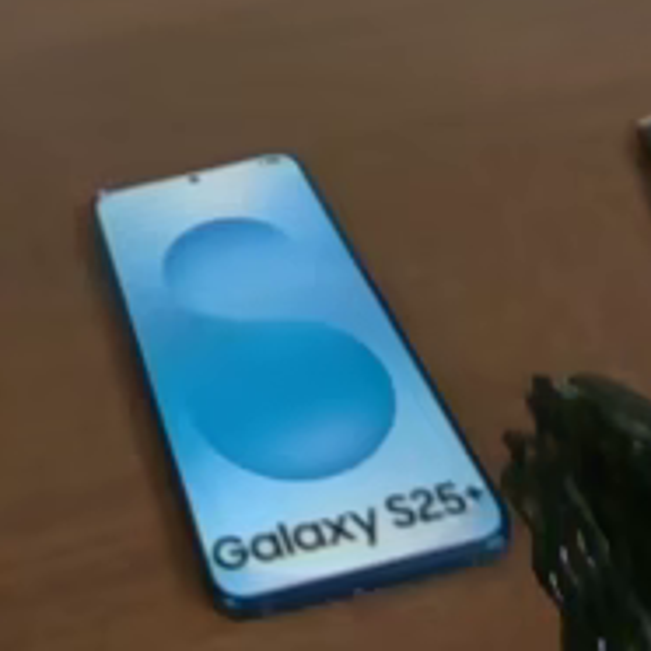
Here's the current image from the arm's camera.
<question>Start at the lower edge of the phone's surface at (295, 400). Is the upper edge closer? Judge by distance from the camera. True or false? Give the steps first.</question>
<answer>Normal (right, down, forward): [0.00, -0.69, -0.72]
Result: false</answer>
